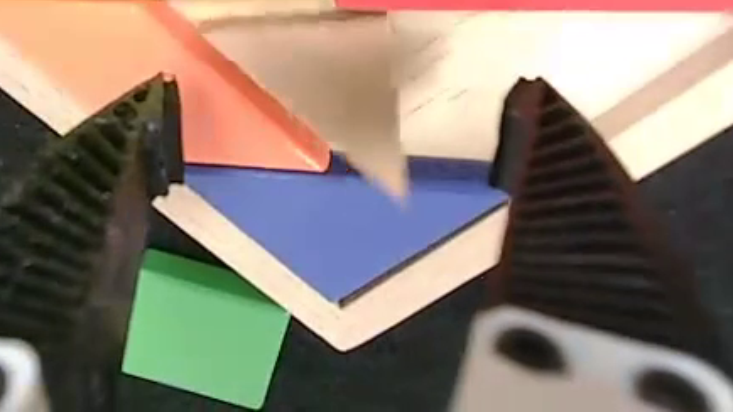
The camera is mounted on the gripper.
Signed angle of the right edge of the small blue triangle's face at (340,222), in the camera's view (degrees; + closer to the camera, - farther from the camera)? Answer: 3
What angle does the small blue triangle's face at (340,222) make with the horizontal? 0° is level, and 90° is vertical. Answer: 2 degrees
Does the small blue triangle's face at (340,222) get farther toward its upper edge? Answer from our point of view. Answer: no
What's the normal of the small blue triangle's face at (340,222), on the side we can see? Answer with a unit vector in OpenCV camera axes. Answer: (0.00, 0.69, -0.73)
